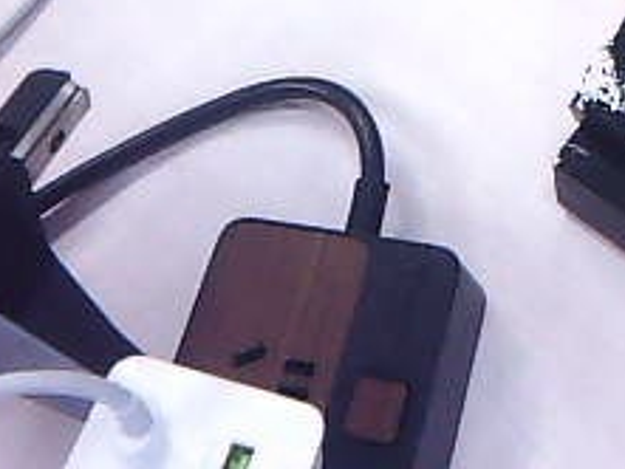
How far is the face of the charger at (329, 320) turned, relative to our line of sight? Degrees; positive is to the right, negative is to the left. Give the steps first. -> Normal (right, down, forward): x=-0.30, y=-0.33, z=-0.89
Result: -18
